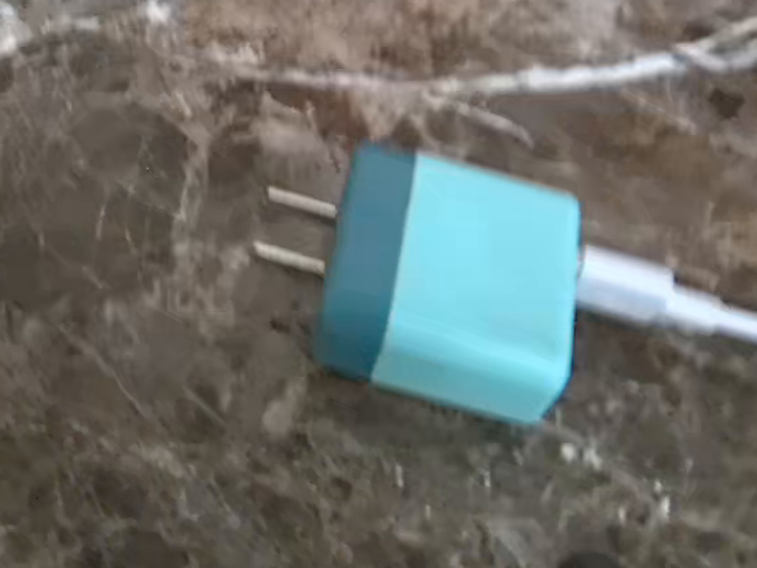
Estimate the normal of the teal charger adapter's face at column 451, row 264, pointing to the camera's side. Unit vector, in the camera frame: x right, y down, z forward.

(0.18, -0.41, -0.89)

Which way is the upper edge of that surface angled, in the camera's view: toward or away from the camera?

away

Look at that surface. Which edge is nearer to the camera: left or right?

left

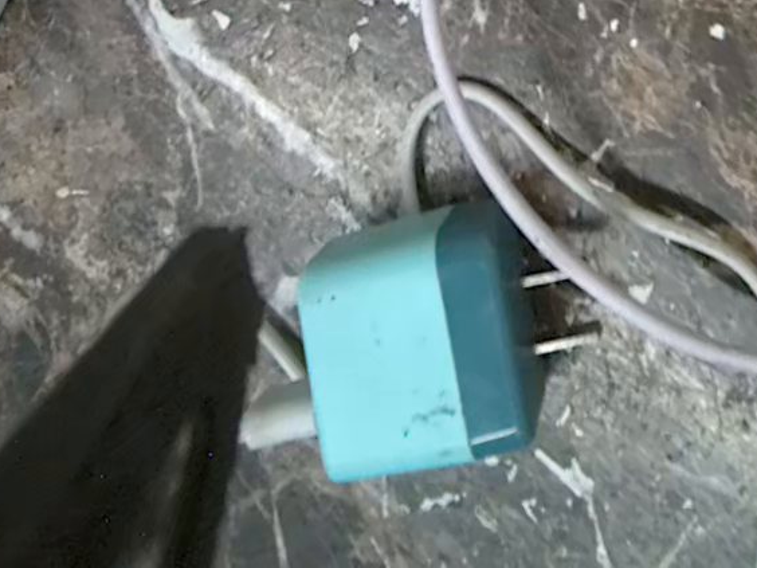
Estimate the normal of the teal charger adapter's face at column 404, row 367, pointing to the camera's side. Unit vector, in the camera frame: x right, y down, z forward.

(-0.33, 0.35, -0.88)

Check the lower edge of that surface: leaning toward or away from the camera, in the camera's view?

away

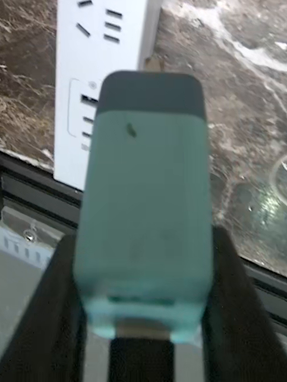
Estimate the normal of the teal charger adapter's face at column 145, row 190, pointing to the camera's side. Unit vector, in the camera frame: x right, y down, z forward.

(0.01, -0.38, -0.92)

